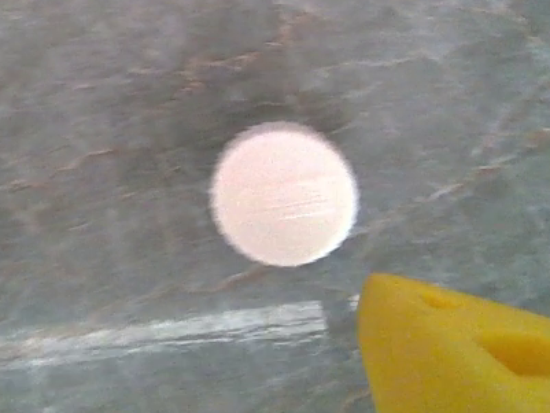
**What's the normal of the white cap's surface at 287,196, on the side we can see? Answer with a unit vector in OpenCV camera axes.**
[0.03, 0.29, -0.96]

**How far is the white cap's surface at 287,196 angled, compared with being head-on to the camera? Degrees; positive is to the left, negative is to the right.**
-3

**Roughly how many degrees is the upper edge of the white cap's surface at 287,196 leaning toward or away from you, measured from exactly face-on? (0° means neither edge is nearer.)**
toward me by 16 deg

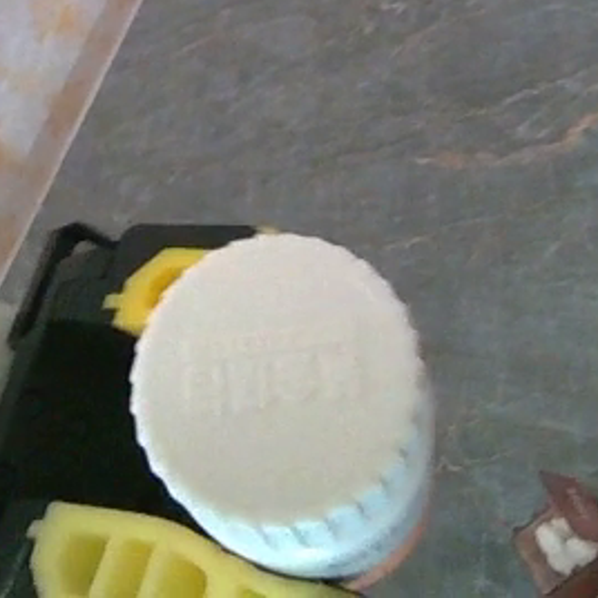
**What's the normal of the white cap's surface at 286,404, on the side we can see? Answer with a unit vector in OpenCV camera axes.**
[-0.10, -0.32, -0.94]

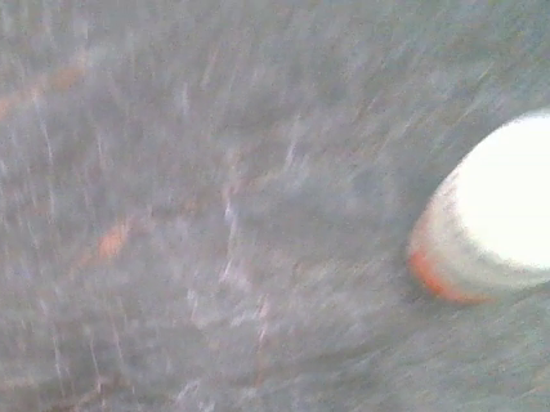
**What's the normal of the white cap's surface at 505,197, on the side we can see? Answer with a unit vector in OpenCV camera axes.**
[-0.14, -0.28, -0.95]

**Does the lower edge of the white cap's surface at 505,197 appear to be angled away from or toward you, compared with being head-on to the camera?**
toward me

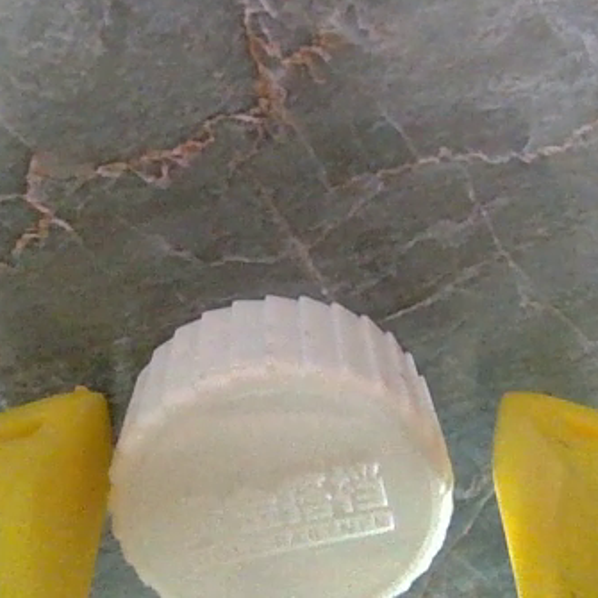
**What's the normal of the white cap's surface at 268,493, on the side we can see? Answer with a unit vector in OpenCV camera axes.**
[0.02, 0.48, -0.88]

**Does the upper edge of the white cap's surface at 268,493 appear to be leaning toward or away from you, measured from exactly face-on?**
toward me

